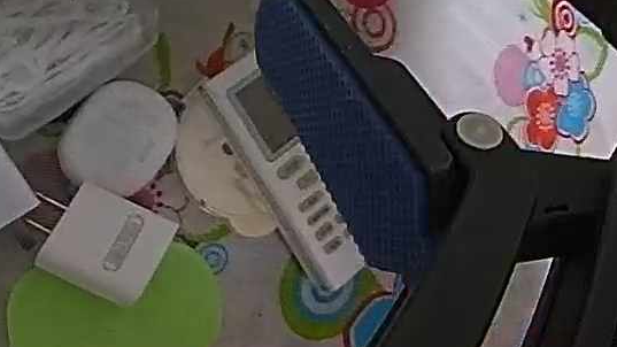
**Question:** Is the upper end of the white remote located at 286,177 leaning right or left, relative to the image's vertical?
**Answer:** Left.

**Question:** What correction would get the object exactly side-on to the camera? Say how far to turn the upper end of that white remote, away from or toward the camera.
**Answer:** Turn it 10 degrees away from the camera.

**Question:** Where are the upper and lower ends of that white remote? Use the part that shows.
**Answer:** 226,67 and 343,286

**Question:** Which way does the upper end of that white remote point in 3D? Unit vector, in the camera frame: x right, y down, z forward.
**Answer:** (-0.49, -0.85, -0.18)

